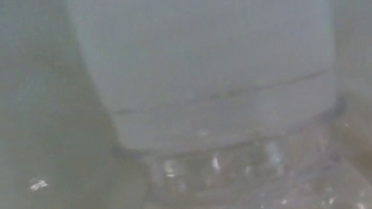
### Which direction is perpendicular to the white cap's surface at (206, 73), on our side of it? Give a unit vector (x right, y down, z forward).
x=-0.10, y=0.08, z=-0.99

